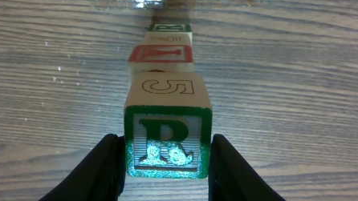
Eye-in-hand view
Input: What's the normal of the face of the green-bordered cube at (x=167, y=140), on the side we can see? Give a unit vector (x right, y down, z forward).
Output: x=0.03, y=0.35, z=-0.94
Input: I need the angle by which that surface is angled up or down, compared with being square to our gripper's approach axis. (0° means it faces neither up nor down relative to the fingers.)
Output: Up by 15°.
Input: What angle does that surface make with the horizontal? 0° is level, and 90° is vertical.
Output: 7°.
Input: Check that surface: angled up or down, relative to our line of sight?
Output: Down.
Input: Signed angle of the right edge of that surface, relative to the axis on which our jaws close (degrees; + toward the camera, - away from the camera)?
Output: 2
